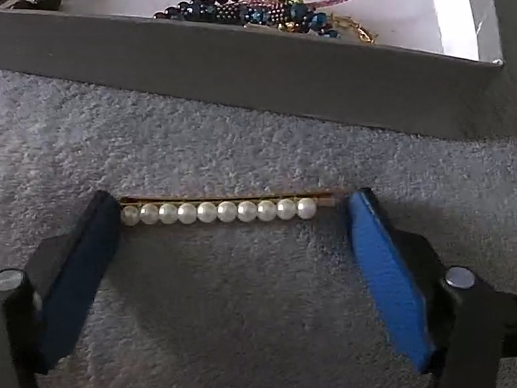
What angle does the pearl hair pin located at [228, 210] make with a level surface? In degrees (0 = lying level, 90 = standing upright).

0 degrees

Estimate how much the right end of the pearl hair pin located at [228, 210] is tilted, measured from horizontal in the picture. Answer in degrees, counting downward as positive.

-2

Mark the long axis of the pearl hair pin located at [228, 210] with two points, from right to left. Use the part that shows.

[336, 204] and [120, 211]

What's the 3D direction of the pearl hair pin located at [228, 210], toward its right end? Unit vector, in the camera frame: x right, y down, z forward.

x=1.00, y=-0.04, z=0.03

